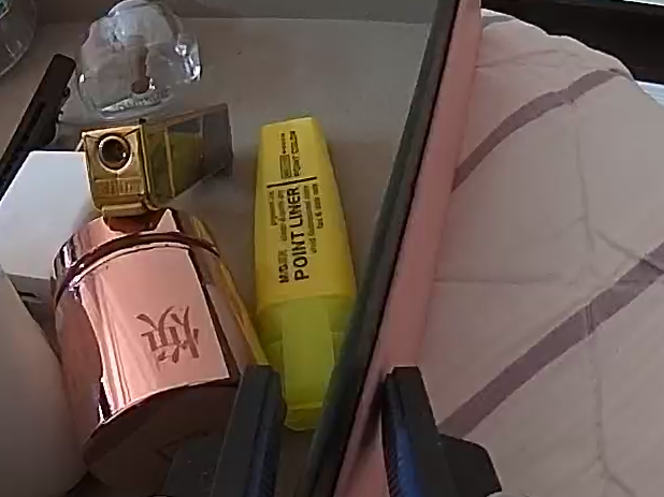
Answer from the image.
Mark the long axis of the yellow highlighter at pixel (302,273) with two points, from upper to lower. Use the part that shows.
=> (297,117) and (308,428)
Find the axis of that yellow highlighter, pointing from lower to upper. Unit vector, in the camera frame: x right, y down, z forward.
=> [-0.06, -0.76, 0.65]
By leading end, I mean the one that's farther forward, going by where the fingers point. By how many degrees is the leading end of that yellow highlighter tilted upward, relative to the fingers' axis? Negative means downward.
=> 33
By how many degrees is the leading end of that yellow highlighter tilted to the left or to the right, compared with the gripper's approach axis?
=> 3° left
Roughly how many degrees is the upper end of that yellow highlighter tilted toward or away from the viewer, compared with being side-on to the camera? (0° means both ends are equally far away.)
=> 41° away
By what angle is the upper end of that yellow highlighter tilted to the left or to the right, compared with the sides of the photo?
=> 2° left
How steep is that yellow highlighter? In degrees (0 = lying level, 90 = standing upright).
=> 2°
